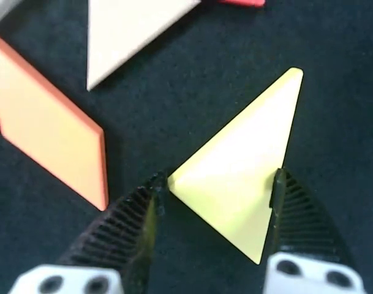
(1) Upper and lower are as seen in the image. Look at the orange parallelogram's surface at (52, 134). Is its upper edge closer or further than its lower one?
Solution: Closer
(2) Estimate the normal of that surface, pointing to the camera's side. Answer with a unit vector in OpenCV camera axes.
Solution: (-0.01, 0.46, -0.89)
